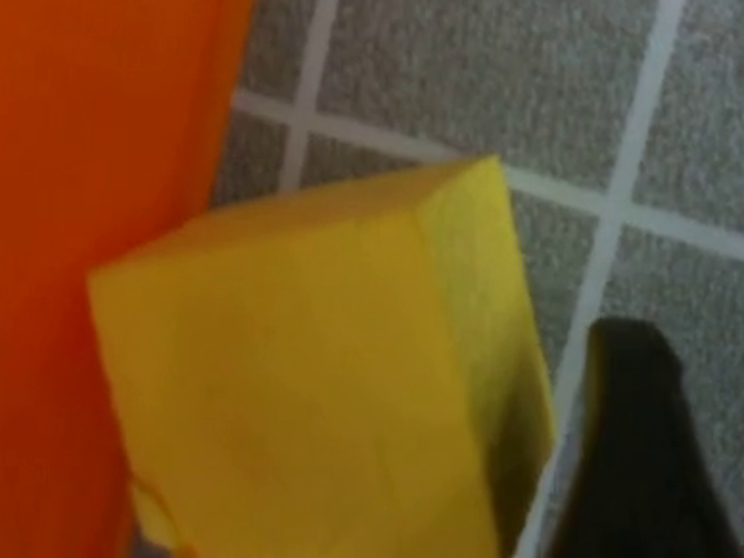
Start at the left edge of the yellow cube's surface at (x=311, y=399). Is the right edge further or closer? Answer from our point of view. closer
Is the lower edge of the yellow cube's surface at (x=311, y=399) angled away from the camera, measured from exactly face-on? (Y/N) Y
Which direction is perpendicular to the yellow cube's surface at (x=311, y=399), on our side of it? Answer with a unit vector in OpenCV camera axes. [-0.27, 0.24, -0.93]
